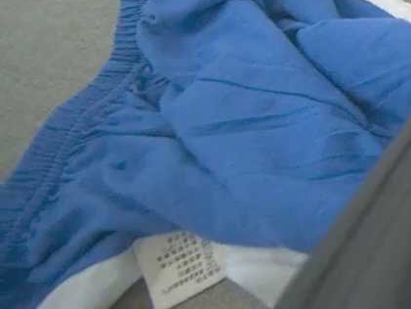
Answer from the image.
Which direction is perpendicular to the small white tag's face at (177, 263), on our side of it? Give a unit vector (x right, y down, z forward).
x=-0.51, y=-0.48, z=-0.71
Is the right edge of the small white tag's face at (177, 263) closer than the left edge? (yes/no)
Yes.
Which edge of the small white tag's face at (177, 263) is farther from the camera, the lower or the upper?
Upper.
